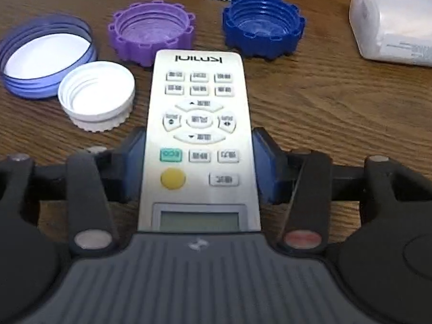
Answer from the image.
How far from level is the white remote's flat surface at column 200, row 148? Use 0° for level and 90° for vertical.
2 degrees.
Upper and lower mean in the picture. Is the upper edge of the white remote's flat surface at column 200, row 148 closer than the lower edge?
No.
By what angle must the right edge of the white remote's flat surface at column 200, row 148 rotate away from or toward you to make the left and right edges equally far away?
Turn it 2 degrees toward me.
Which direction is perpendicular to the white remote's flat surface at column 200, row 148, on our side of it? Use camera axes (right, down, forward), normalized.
(0.07, -0.54, -0.84)
